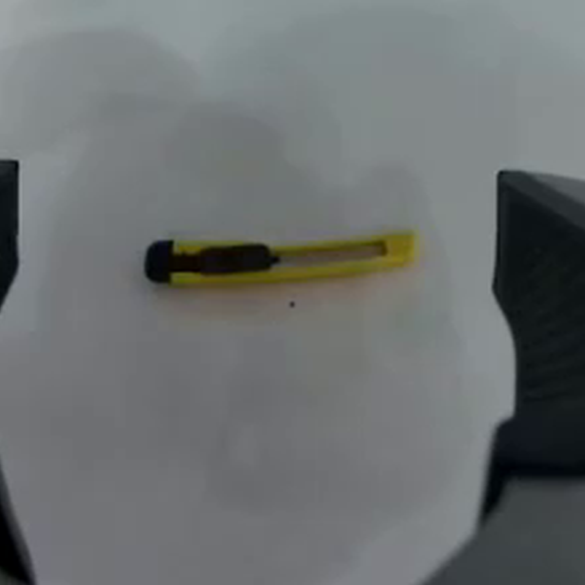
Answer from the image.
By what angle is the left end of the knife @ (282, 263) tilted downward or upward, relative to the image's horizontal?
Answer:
Down by 3 deg
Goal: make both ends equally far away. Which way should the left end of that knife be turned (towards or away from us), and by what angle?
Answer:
Turn it away from us by 5 deg
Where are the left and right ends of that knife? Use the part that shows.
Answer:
(146, 262) and (417, 249)
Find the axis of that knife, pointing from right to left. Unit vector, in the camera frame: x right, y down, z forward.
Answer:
(-0.99, 0.06, -0.10)
